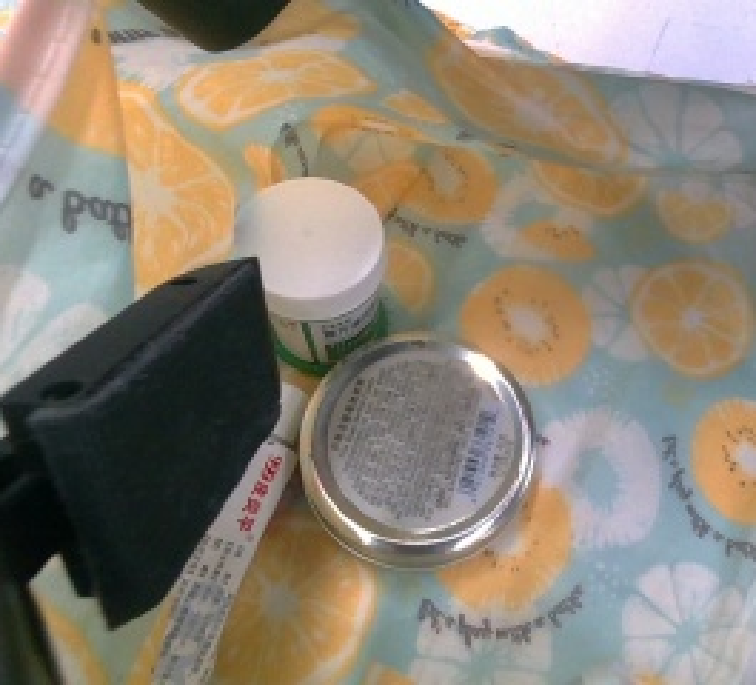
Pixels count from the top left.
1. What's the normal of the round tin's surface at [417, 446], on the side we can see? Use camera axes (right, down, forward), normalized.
(-0.06, -0.44, -0.89)
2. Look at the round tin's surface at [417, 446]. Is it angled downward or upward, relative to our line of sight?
Upward
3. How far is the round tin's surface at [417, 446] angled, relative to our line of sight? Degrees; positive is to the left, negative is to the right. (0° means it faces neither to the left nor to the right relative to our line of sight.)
1
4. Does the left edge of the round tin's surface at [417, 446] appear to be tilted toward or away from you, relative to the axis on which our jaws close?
Toward me
